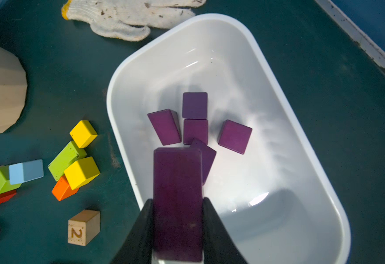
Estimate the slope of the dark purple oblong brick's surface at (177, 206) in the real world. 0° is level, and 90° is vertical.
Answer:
10 degrees
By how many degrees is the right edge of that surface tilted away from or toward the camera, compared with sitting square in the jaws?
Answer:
5 degrees toward
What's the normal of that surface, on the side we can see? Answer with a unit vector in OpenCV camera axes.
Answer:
[0.04, -0.11, -0.99]
